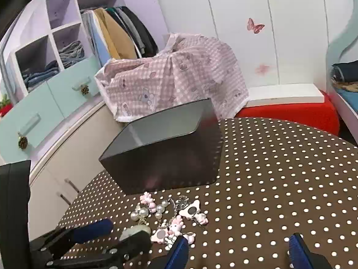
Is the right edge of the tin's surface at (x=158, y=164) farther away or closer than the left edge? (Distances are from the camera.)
closer
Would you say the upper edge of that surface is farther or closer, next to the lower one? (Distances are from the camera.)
closer
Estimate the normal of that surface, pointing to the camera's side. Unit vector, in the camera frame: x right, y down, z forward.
[-0.27, 0.52, -0.81]
